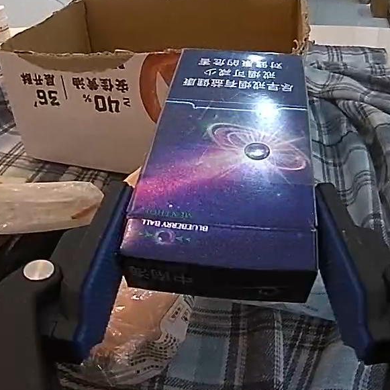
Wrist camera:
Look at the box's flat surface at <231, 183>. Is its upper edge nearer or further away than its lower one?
Further away
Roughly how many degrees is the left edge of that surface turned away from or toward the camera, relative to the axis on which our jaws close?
1° away
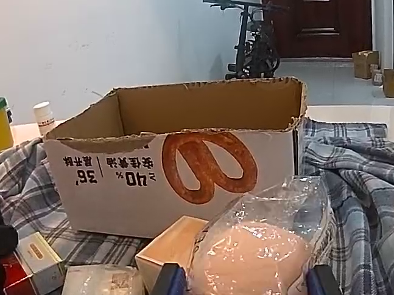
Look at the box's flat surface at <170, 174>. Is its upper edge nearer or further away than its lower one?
Nearer
